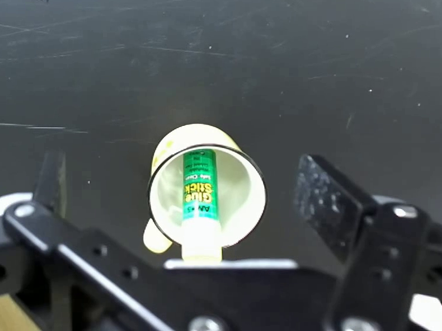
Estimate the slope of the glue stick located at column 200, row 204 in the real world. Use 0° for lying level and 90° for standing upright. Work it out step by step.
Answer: Ends: upper column 197, row 149; lower column 203, row 262
Axis, lower to upper (right, down, forward): [-0.06, -0.89, 0.45]
Up: [0.14, 0.34, -0.93]
Result: 47 deg
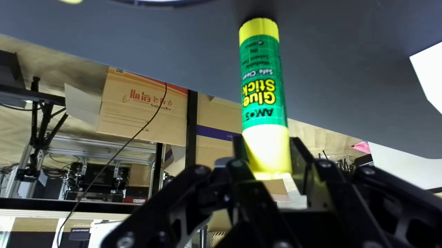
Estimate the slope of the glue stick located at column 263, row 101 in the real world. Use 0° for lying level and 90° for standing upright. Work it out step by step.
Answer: Ends: upper column 257, row 18; lower column 268, row 179
Axis, lower to upper (right, down, forward): [-0.01, -0.95, 0.33]
Up: [0.02, 0.89, -0.45]
Result: 82 deg
